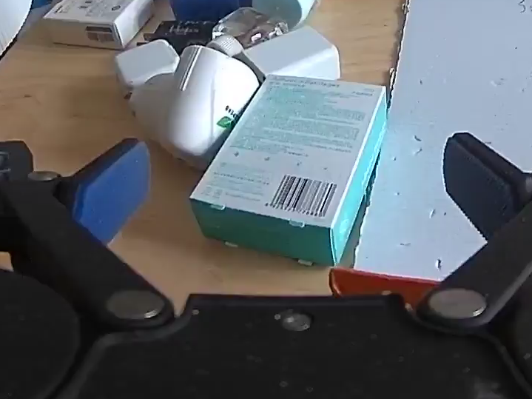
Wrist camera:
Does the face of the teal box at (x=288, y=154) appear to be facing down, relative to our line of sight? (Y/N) N
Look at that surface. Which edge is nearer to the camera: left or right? right
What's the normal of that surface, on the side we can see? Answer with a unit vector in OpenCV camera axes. x=-0.16, y=-0.64, z=-0.75
